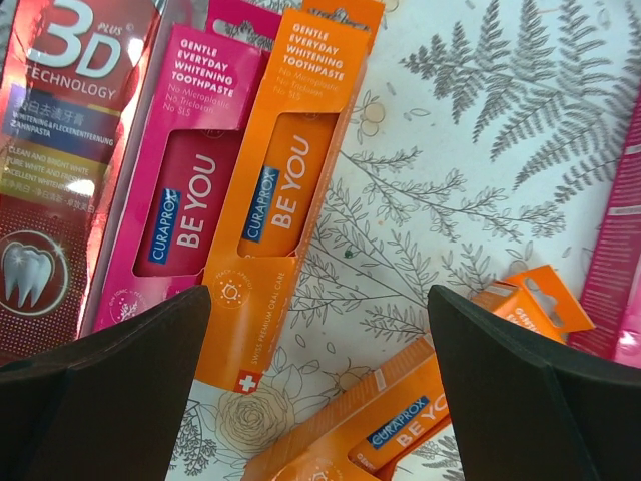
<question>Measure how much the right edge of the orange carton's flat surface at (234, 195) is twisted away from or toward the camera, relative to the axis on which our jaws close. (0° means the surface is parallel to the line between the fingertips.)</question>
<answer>away by 1°</answer>
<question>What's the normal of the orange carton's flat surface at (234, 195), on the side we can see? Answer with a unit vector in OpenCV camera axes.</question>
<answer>[0.02, 0.03, -1.00]</answer>
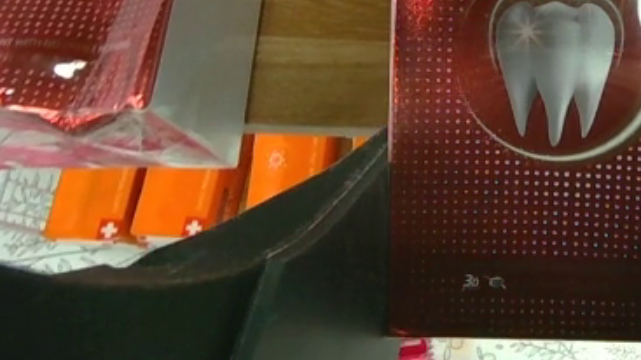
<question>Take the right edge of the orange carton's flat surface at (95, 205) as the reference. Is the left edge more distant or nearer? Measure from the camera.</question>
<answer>more distant</answer>
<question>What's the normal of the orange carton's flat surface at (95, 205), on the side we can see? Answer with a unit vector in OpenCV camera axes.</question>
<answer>[-0.16, -0.20, -0.97]</answer>
